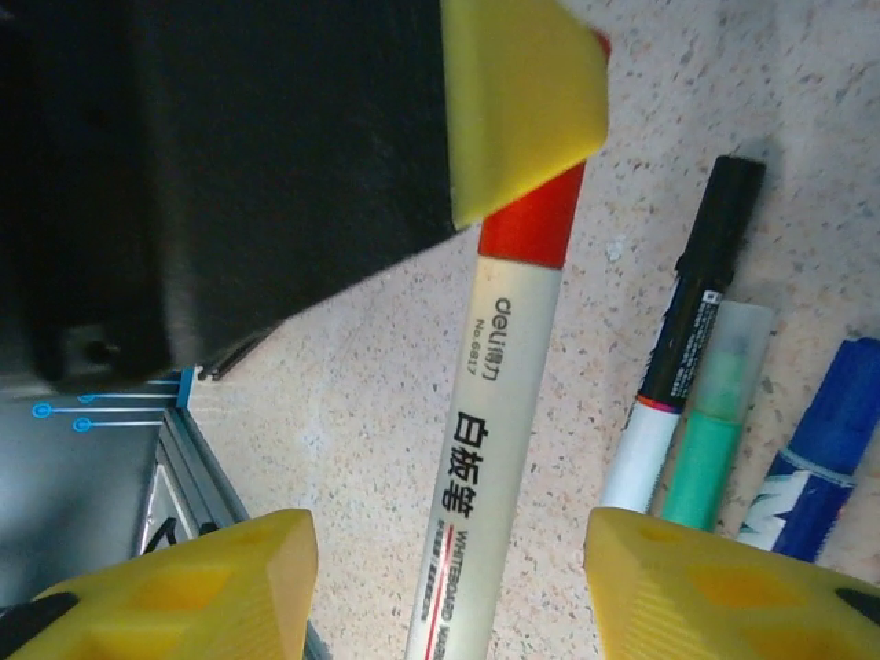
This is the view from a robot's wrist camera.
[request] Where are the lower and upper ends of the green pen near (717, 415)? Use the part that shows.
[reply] (686, 527) and (749, 304)
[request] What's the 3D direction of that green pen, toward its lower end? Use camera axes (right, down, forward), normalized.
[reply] x=-0.23, y=0.97, z=0.07
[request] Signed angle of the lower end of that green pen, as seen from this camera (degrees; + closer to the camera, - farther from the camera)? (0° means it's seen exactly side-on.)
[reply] -6
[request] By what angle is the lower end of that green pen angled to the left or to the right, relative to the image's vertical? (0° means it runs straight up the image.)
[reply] Left by 16°
